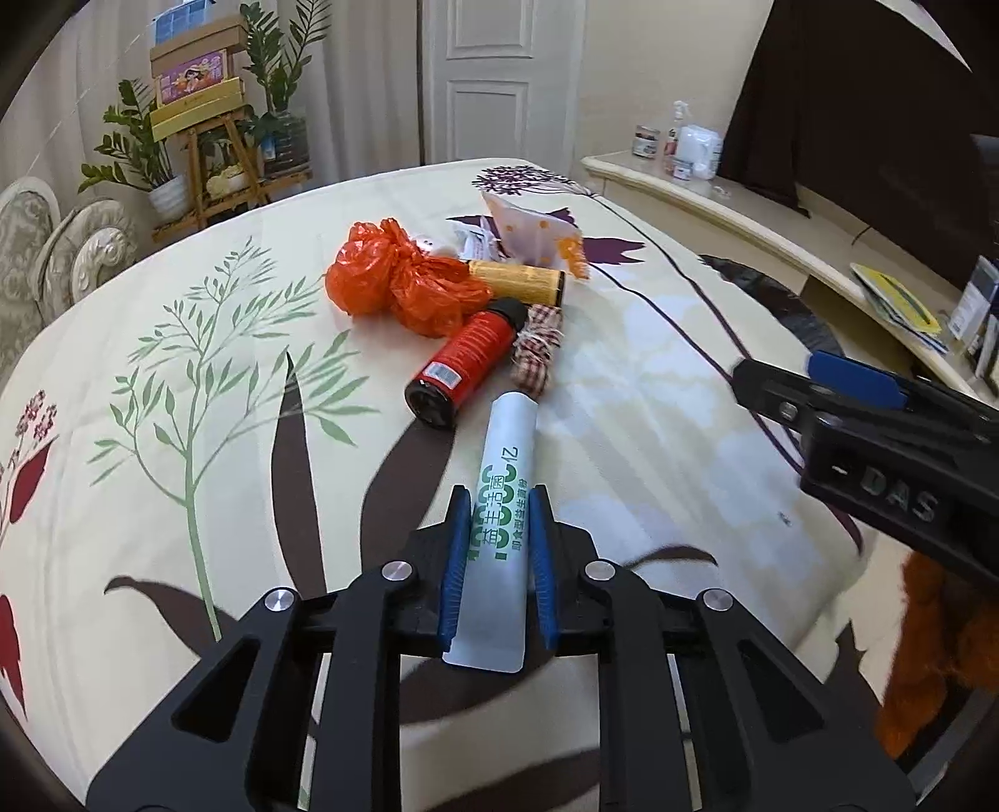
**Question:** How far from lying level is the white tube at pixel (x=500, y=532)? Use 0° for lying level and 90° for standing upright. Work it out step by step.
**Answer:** Ends: lower (x=487, y=670); upper (x=512, y=392)
Axis, upper to lower (right, down, forward): (-0.08, 0.80, -0.60)
Up: (0.02, -0.64, -0.77)
Result: 3°

